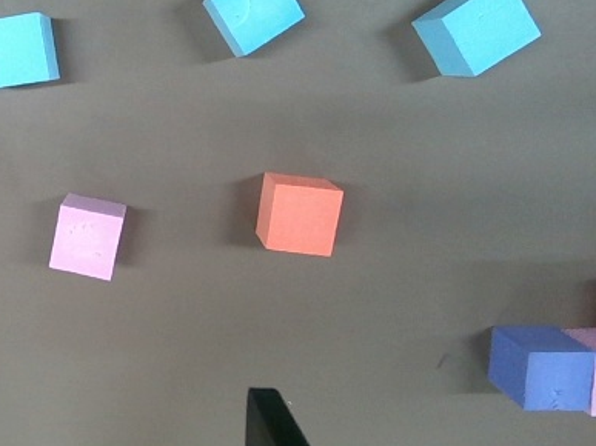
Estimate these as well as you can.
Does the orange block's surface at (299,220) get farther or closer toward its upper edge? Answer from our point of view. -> closer
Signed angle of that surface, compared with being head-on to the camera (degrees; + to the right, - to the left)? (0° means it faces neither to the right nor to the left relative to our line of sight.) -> 14
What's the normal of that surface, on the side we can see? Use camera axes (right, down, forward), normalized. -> (0.23, 0.25, -0.94)
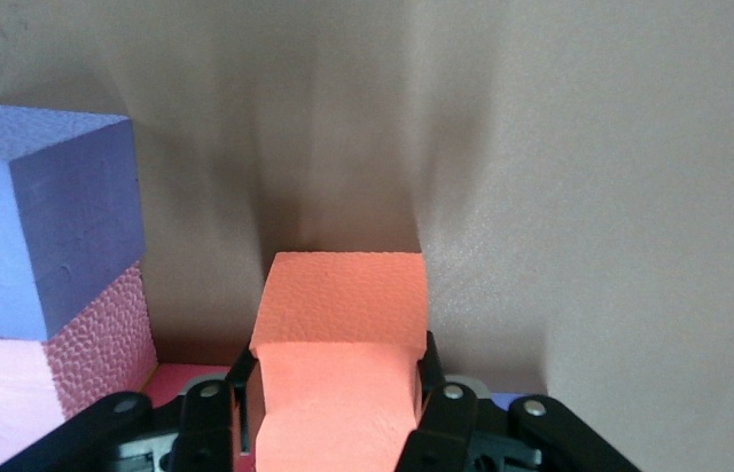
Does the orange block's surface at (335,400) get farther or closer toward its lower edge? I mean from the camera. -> farther
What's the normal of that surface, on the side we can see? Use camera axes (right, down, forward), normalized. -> (-0.01, 0.41, -0.91)
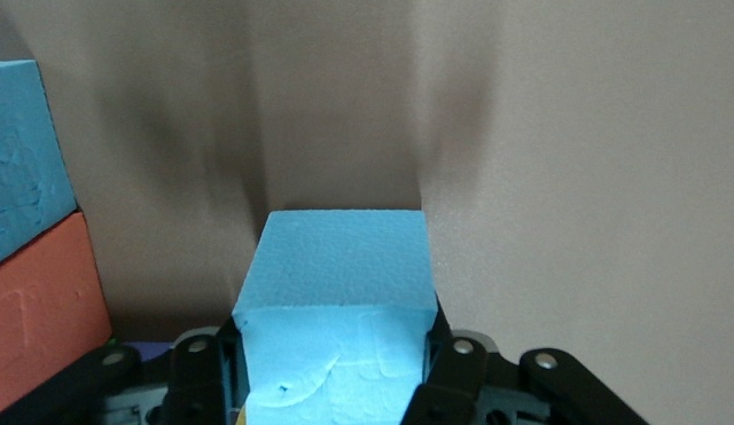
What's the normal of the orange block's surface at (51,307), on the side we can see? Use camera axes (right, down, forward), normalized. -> (1.00, -0.02, -0.04)
